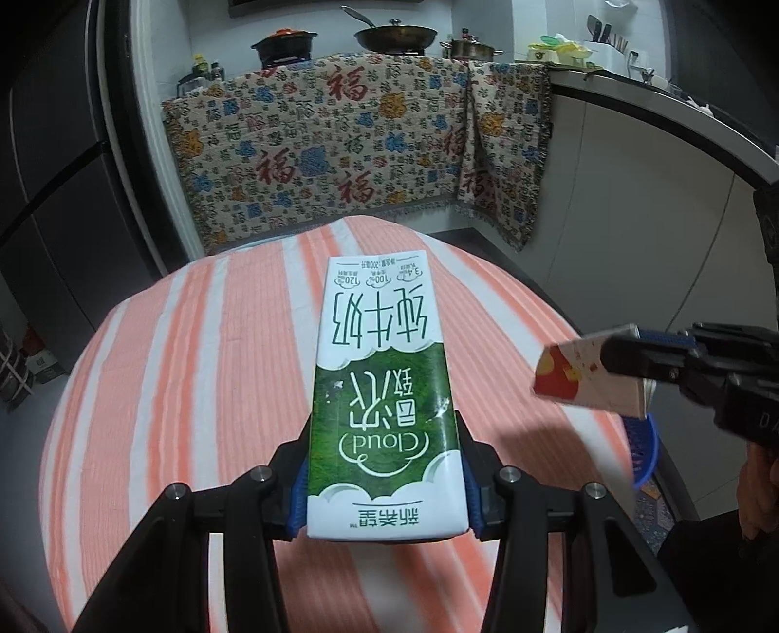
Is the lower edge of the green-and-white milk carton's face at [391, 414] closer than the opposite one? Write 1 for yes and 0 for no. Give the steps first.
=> Normal (right, down, forward): x=-0.07, y=-0.61, z=-0.79
Result: 1
